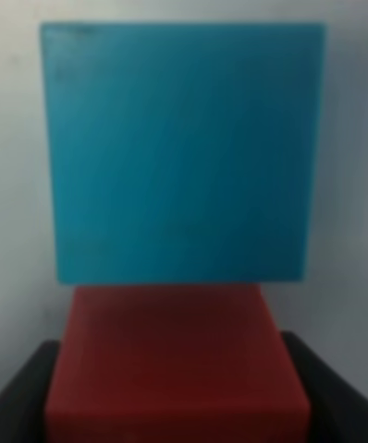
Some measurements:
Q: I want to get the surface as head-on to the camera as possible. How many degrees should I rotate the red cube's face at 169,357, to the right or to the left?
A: turn it 3° to the left
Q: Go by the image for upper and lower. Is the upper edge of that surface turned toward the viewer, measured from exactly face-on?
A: no
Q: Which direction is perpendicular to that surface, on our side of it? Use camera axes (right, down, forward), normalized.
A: [0.04, -0.88, -0.47]
